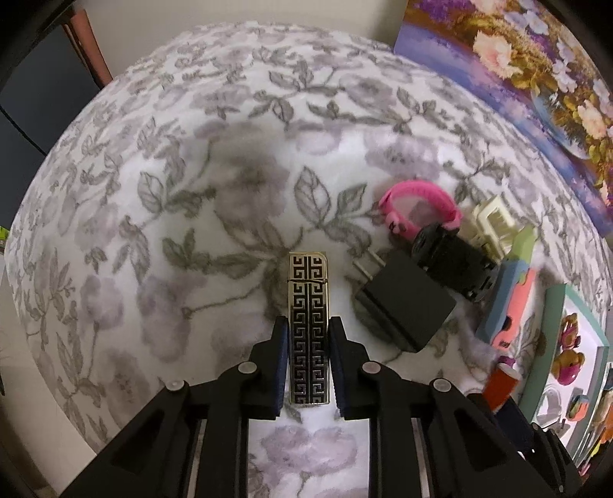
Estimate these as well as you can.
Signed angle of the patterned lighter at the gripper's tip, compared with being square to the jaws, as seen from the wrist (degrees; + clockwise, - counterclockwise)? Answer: -2
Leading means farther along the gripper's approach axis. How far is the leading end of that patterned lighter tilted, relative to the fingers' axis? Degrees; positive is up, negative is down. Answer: 58
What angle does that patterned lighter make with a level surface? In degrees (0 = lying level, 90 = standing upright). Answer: 2°
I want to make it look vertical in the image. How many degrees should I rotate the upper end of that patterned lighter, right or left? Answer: turn it 2° right
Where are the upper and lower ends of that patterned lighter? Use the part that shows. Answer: column 306, row 252 and column 310, row 404
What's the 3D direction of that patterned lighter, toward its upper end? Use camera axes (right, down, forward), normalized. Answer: x=-0.03, y=-0.94, z=0.34
